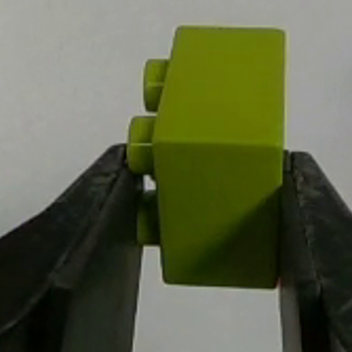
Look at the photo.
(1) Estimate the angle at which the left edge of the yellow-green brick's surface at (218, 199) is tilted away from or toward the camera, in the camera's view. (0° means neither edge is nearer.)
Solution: 5 degrees away from the camera.
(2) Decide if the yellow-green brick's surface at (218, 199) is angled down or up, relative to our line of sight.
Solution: Down.
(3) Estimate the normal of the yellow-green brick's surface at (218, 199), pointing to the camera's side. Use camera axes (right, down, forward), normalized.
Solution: x=-0.11, y=0.63, z=-0.76
